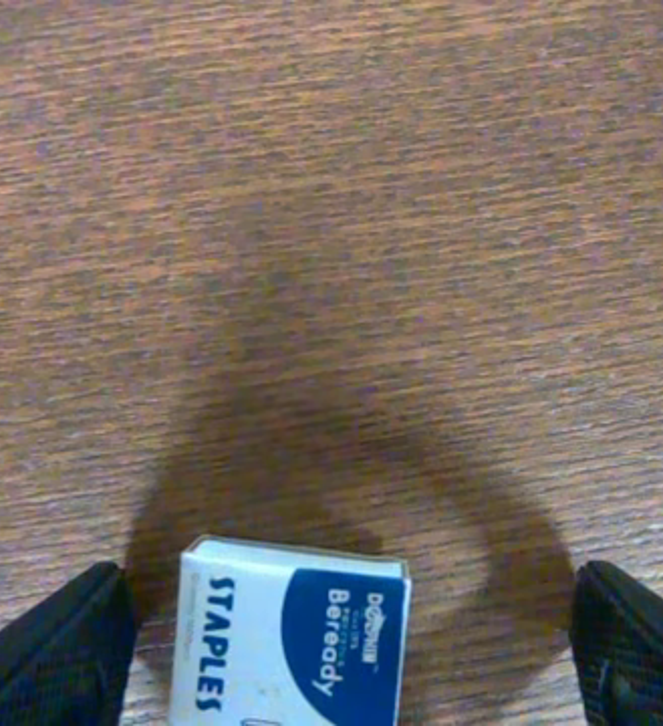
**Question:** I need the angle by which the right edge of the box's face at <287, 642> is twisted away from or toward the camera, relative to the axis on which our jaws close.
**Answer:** 2° toward.

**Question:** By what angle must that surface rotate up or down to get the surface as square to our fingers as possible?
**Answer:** Turn it 32° down.

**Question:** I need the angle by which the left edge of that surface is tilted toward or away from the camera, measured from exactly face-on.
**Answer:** 8° away.

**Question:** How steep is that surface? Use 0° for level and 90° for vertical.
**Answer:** 2°.

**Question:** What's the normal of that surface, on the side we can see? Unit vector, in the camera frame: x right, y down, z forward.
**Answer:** (-0.08, -0.10, -0.99)

